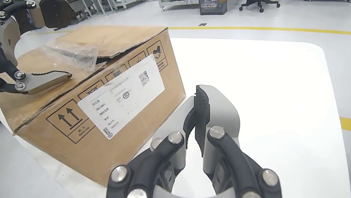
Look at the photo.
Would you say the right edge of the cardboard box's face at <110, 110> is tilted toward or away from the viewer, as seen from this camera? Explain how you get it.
Normal (right, down, forward): (0.75, 0.25, -0.61)
Result: Away.

